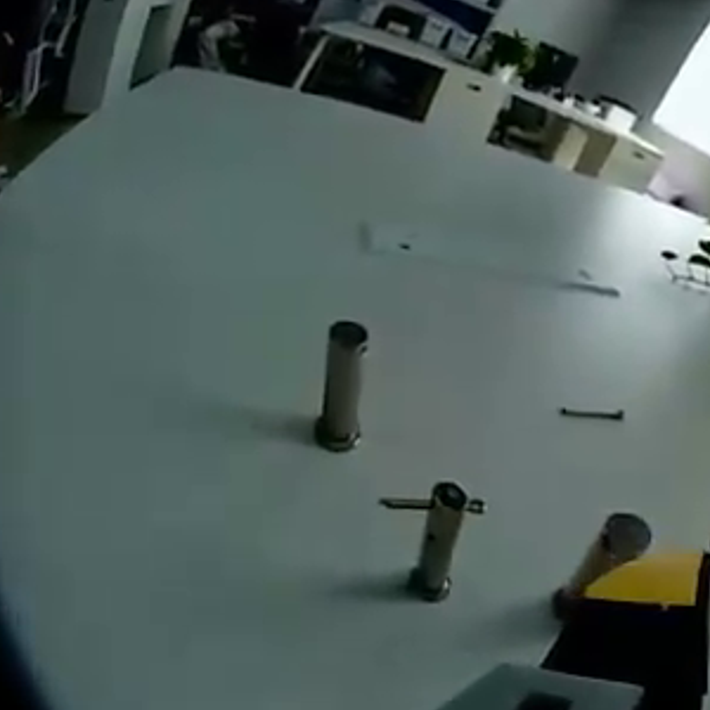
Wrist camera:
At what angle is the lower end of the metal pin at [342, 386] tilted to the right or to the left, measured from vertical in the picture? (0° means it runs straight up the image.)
Left by 6 degrees

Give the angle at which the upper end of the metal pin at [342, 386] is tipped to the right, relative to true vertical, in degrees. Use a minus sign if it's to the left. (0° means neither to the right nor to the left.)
0

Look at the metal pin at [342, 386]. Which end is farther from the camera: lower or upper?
Lower

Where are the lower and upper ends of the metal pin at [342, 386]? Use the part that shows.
[337, 451] and [351, 321]

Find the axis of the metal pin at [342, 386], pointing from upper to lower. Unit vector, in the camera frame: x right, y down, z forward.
x=-0.14, y=0.80, z=0.58

